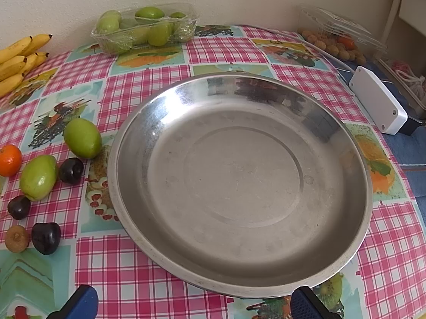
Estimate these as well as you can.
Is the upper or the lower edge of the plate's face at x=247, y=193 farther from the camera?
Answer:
Upper.
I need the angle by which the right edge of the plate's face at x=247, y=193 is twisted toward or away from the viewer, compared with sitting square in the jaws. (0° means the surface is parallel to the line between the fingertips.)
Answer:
3° toward.
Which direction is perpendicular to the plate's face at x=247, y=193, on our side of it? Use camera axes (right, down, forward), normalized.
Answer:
[0.03, -0.61, -0.79]
